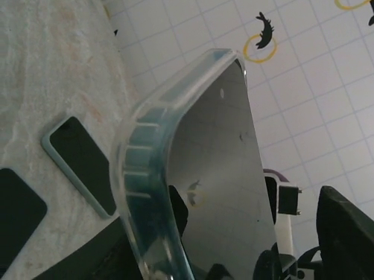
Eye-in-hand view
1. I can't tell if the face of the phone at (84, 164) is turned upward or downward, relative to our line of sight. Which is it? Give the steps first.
Normal (right, down, forward): (0.88, -0.33, -0.35)
Result: up
